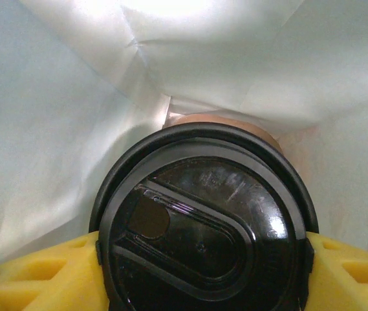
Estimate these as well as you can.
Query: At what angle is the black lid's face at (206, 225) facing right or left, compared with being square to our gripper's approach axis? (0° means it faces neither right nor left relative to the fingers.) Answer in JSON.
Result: {"direction": "right", "degrees": 2}
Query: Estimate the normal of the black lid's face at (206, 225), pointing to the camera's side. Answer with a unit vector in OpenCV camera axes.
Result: x=-0.05, y=-0.02, z=-1.00
